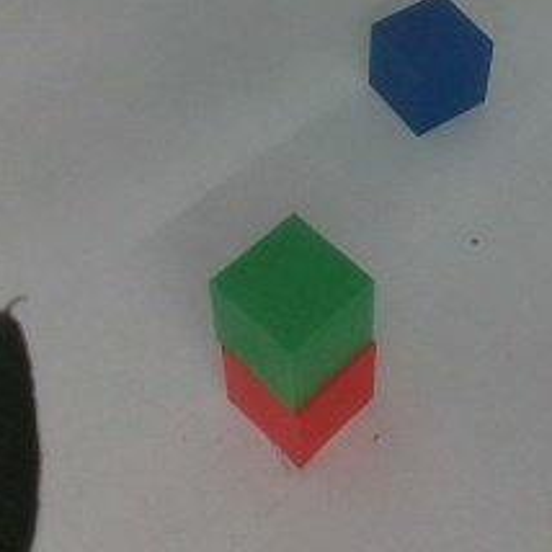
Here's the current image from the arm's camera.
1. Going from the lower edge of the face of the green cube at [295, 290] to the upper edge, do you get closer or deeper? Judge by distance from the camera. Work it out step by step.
Normal (right, down, forward): [-0.05, -0.49, -0.87]
Result: deeper
